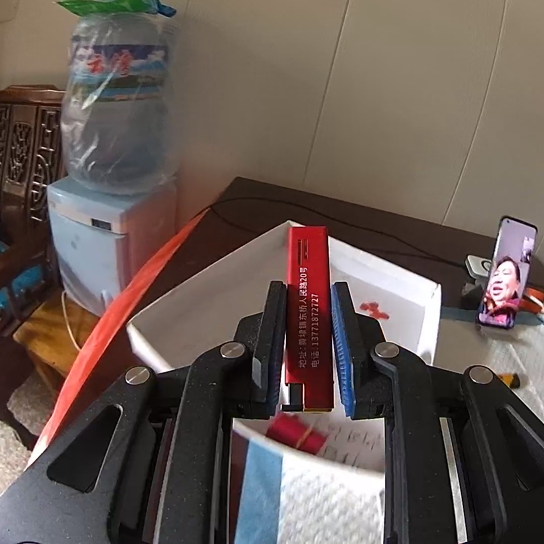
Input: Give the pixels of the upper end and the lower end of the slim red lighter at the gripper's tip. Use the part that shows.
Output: (307, 225) and (310, 411)
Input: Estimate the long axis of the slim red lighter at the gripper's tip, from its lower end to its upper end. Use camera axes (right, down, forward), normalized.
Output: [0.05, -0.86, 0.52]
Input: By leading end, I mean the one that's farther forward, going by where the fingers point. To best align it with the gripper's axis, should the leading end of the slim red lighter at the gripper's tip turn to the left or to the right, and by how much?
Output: 0°
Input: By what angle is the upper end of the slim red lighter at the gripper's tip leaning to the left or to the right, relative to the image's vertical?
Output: 1° left
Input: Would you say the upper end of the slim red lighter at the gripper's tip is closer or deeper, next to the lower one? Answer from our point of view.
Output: deeper
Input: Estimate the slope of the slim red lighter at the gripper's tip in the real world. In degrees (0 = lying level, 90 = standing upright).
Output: 24°
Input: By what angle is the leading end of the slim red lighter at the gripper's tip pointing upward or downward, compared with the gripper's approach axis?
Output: 34° up
